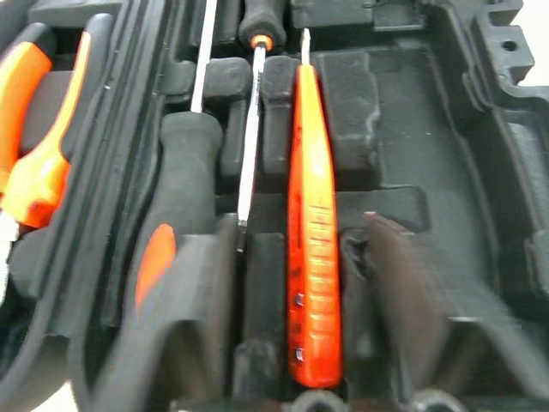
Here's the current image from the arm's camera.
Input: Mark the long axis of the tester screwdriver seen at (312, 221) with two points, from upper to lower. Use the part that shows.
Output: (309, 62) and (314, 387)
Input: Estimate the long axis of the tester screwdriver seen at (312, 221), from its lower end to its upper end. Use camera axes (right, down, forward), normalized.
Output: x=0.03, y=-0.92, z=0.38
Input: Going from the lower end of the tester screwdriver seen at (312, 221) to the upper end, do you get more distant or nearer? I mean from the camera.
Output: more distant
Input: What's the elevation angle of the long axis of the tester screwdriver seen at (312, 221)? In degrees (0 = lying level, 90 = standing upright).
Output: 2°
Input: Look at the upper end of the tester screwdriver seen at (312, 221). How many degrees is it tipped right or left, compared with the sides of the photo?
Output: 1° left
